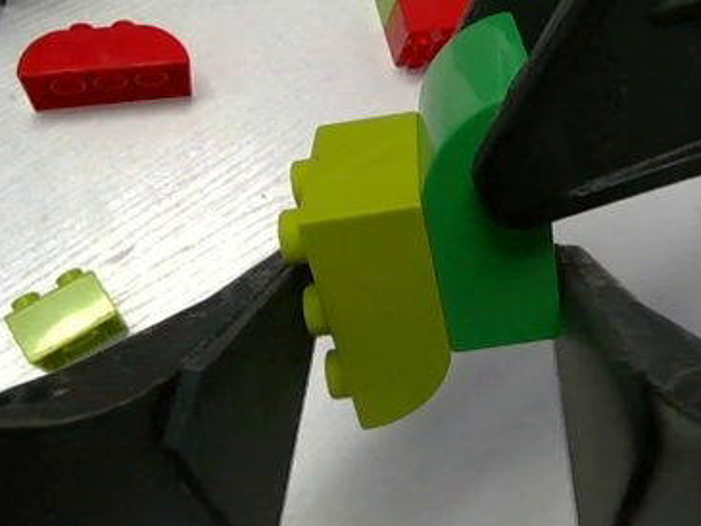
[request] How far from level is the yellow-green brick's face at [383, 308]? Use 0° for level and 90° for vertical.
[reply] 57 degrees
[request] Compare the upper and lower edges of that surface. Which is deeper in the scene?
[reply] lower
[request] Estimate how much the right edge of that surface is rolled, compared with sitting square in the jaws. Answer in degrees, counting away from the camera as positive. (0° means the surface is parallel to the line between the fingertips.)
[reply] 3
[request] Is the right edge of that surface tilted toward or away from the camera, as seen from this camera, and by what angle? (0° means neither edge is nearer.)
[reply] toward by 2 degrees
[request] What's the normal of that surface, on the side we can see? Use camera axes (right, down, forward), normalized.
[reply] (-0.07, 0.66, -0.75)
